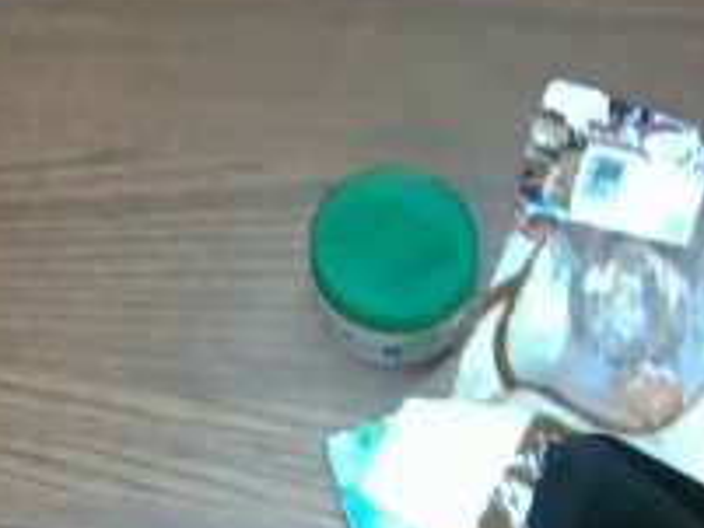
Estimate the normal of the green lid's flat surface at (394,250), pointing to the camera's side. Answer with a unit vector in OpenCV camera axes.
[0.00, -0.29, -0.96]
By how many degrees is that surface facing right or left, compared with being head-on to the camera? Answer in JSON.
{"direction": "right", "degrees": 2}
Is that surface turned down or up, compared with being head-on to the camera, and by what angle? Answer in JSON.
{"direction": "up", "degrees": 18}
